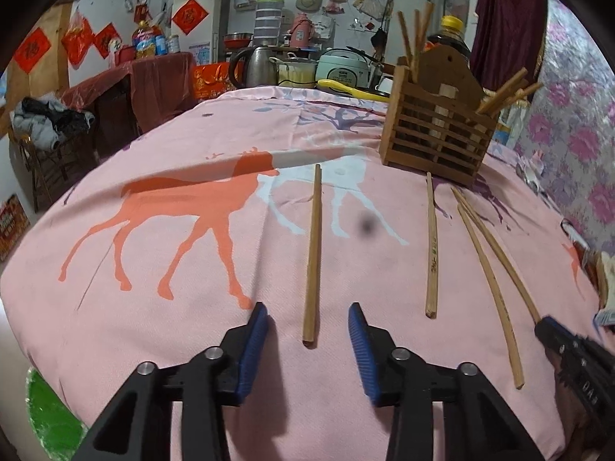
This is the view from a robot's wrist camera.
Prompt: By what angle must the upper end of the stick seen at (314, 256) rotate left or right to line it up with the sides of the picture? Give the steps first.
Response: Ends: upper (319, 164); lower (308, 347)
Result: Turn it 3° left.

